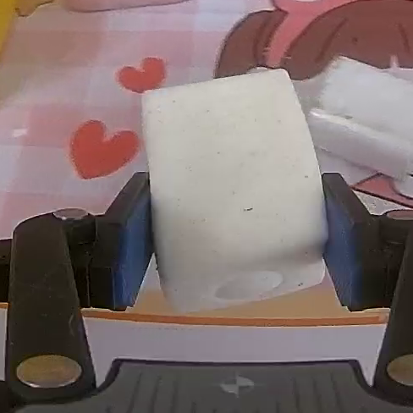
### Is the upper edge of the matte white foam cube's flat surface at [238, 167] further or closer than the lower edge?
further

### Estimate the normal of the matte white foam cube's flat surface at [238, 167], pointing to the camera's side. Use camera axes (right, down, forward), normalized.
x=-0.06, y=-0.44, z=-0.90

